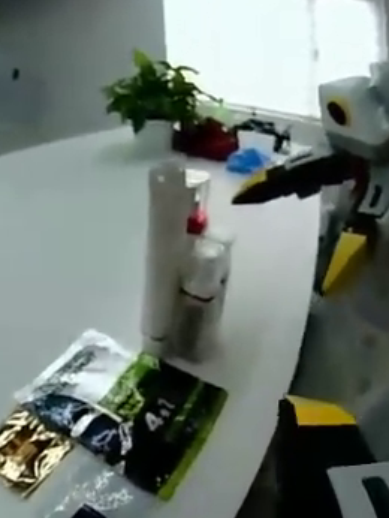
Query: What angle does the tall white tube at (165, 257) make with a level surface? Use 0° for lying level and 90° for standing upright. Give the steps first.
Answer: Ends: lower (152, 353); upper (172, 160)
Axis, upper to lower (right, down, forward): (-0.14, 0.88, 0.45)
Up: (0.11, -0.86, -0.50)
Result: 86 degrees
